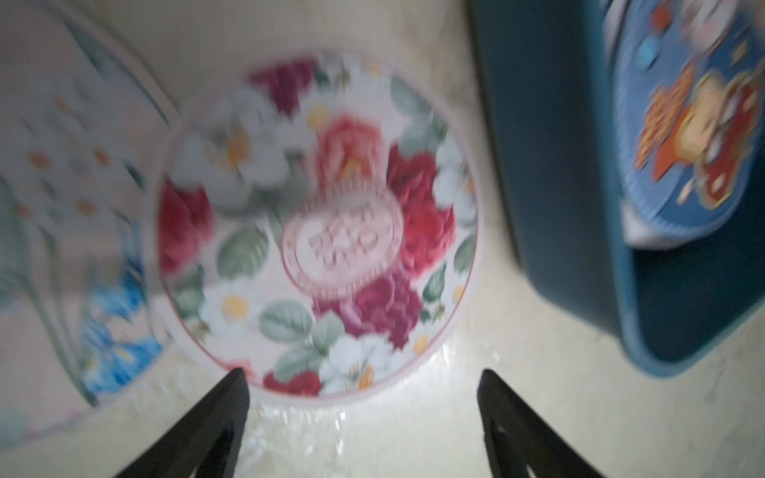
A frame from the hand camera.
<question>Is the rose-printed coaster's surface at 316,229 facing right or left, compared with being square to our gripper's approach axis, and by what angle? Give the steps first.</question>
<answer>Normal (right, down, forward): (0.36, 0.17, -0.92)
Fingers: (-0.02, -0.47, 0.88)
Result: right by 21°</answer>
